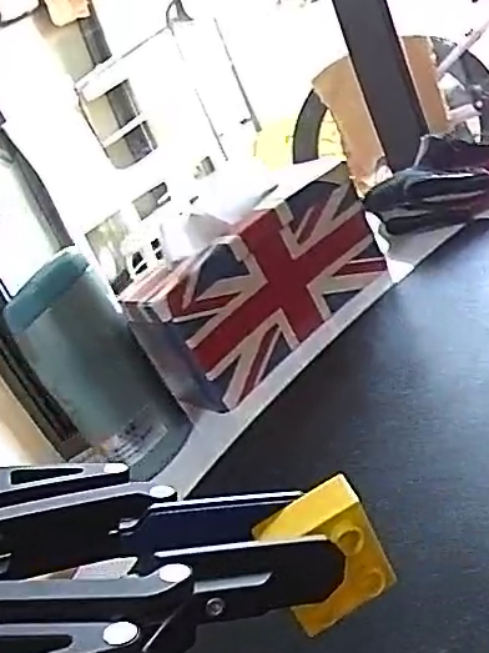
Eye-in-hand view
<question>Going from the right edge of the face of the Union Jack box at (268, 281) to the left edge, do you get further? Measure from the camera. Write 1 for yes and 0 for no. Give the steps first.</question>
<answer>Normal (right, down, forward): [0.45, 0.07, -0.89]
Result: 0</answer>
